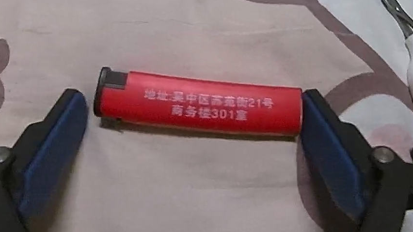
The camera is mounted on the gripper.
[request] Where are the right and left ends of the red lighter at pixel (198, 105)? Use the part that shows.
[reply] (302, 115) and (96, 88)
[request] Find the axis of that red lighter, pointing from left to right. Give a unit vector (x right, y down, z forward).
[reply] (0.99, 0.13, 0.09)
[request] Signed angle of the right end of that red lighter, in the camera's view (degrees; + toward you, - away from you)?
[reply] -4
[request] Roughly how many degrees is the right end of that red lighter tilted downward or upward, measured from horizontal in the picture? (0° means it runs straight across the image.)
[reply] Down by 7°.
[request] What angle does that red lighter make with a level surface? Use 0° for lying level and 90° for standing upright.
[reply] 1°.
